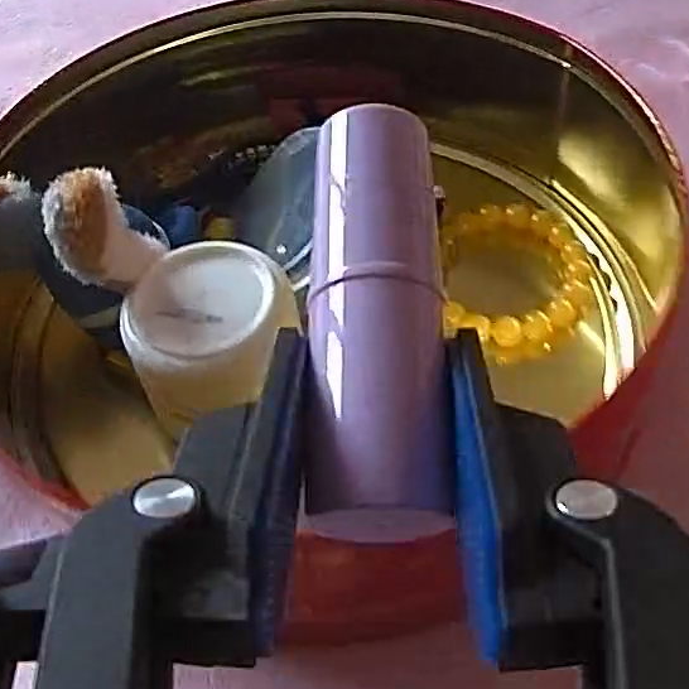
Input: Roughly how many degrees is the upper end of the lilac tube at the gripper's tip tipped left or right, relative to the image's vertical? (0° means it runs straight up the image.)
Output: Left by 2 degrees
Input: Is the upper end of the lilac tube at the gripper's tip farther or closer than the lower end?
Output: Farther
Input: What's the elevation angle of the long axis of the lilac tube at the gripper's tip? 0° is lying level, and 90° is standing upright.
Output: 7 degrees
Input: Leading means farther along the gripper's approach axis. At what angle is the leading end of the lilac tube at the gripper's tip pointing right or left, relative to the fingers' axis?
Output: Left by 2 degrees
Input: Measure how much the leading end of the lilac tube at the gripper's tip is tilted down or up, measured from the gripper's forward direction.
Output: Up by 34 degrees
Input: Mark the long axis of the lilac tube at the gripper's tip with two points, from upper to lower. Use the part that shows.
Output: x=371, y=104 and x=384, y=540
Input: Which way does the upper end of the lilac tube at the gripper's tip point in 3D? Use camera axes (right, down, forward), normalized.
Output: (0.00, -0.88, 0.47)
